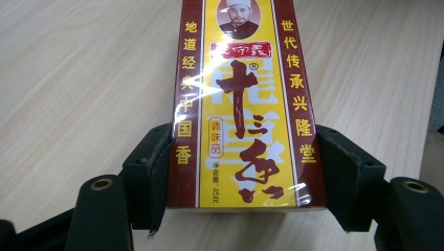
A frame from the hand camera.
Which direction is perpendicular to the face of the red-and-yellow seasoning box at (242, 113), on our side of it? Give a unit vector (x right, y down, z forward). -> [-0.02, -0.37, -0.93]
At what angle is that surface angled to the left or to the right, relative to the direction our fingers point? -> to the left by 1 deg
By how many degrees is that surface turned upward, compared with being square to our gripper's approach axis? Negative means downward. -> 39
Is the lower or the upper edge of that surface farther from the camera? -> the upper edge
